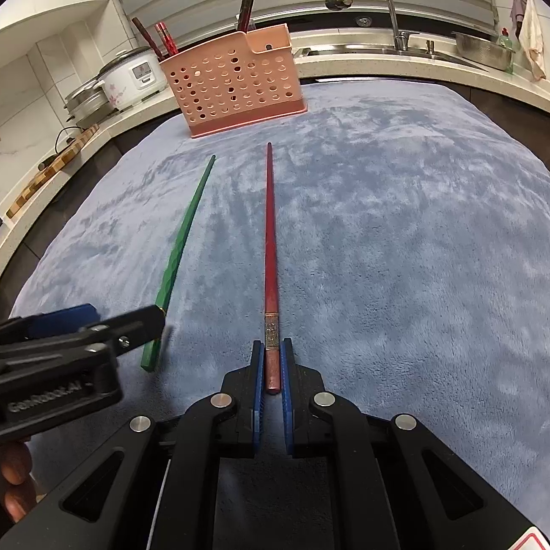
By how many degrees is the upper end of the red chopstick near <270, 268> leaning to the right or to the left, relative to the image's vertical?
Left by 1 degree.
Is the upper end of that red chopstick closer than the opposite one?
No.
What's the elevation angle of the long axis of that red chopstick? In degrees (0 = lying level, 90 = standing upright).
1 degree.
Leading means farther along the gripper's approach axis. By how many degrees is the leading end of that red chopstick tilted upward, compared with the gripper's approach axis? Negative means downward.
38
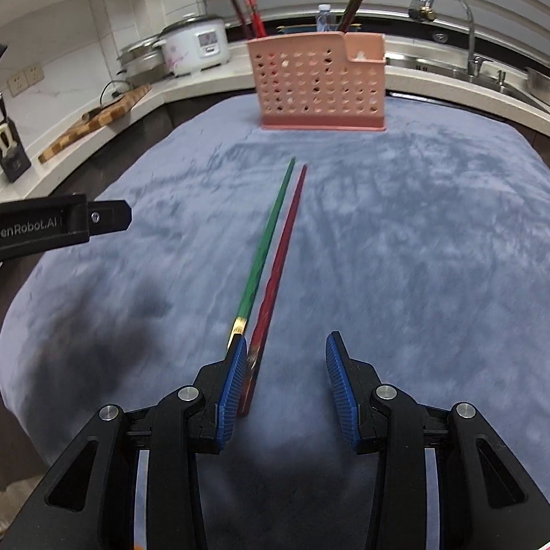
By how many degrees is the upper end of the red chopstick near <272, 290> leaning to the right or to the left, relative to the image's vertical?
Right by 15 degrees.
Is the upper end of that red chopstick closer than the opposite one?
No.
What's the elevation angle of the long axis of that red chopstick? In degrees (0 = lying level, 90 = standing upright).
1 degree.
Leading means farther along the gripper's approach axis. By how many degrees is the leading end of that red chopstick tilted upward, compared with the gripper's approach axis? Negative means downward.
38
